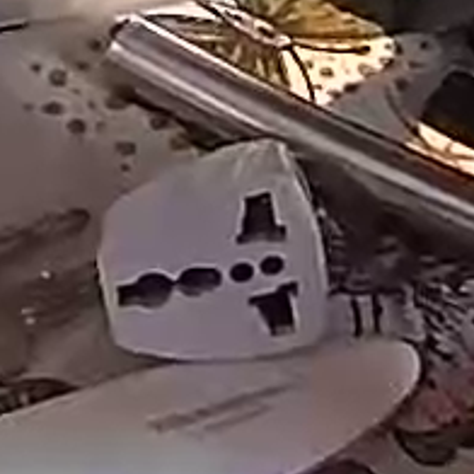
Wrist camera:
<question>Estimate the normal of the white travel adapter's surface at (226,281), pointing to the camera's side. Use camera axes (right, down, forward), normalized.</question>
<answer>(0.05, 0.28, -0.96)</answer>
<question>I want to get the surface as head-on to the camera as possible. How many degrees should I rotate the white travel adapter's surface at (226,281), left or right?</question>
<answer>Turn it 3° left</answer>
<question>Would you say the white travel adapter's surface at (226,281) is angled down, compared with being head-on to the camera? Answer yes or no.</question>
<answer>Yes</answer>
